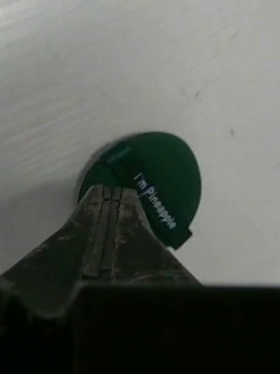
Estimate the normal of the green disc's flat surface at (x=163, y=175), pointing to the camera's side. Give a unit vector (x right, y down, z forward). (0.41, 0.13, -0.90)
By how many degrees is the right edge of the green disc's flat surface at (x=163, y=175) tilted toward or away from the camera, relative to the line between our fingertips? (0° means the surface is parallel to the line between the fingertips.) 24° away
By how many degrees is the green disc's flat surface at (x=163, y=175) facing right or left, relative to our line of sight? 27° right
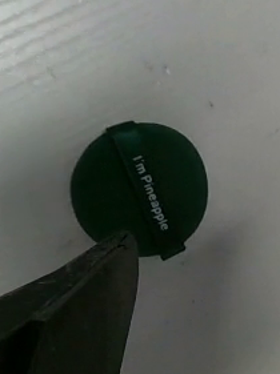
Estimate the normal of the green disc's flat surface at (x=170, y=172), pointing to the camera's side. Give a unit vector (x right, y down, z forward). (0.29, 0.12, -0.95)
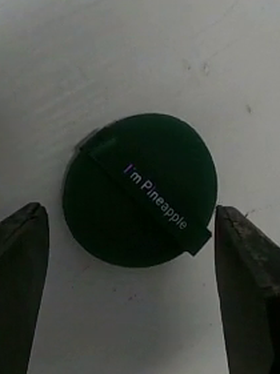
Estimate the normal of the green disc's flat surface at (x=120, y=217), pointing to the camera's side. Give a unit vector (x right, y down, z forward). (0.27, 0.27, -0.92)
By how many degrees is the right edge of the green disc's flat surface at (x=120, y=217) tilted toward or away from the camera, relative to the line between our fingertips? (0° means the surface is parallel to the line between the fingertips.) 17° away
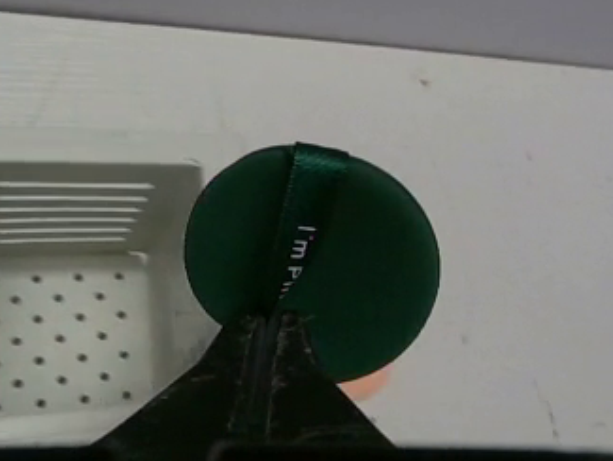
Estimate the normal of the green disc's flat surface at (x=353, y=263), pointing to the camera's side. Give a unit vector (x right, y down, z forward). (0.11, 0.29, -0.95)
